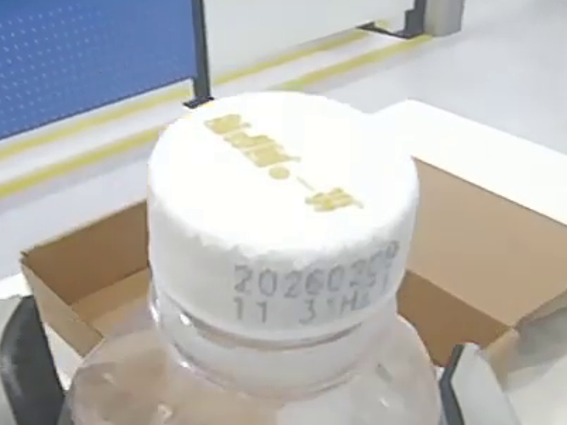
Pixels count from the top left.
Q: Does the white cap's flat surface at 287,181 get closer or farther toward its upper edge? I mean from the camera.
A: Farther
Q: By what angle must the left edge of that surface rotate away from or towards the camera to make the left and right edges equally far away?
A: Turn it away from the camera by 6°
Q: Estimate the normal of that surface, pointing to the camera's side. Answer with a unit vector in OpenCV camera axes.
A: x=0.06, y=-0.77, z=-0.64
